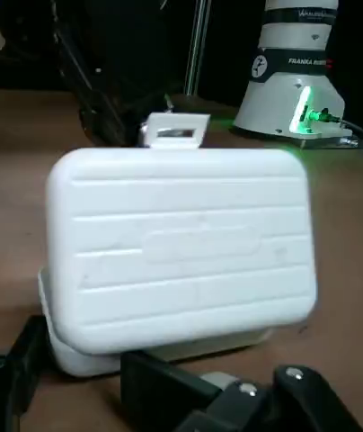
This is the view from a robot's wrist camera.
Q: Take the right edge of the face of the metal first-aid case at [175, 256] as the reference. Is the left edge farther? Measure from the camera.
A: Nope
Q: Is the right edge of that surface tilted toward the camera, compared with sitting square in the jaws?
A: Nope
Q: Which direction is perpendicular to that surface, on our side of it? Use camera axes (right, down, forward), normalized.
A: (0.42, 0.00, -0.91)
